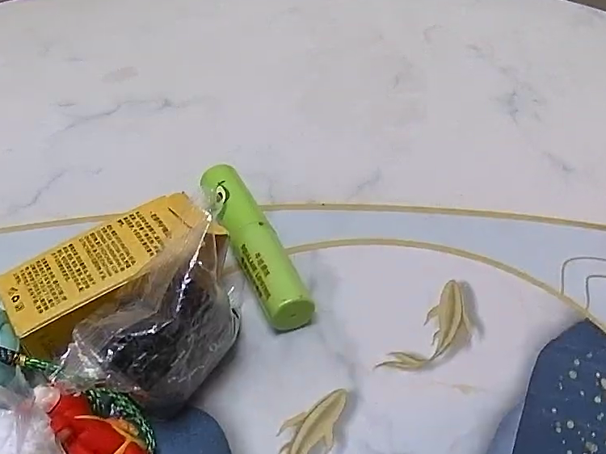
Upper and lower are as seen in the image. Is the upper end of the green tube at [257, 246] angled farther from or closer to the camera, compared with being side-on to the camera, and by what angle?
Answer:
farther by 42 degrees
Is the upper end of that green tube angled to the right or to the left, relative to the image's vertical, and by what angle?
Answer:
left by 28 degrees
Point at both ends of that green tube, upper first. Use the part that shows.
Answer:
[213, 166] and [299, 327]
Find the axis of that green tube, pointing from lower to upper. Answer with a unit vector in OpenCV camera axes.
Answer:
(-0.38, -0.66, 0.65)
